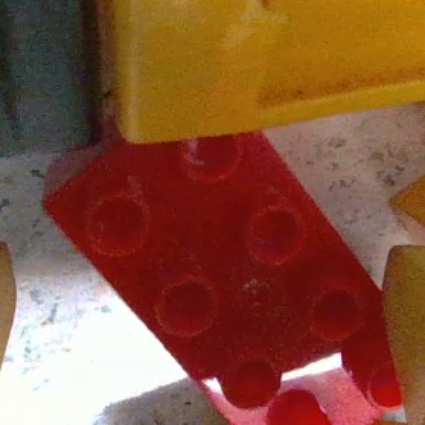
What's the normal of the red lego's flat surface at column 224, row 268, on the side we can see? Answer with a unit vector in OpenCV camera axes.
[0.23, 0.38, -0.89]
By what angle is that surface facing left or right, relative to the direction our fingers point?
right by 13 degrees
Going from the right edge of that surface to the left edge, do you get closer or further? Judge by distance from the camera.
closer
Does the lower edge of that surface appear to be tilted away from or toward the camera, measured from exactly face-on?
away
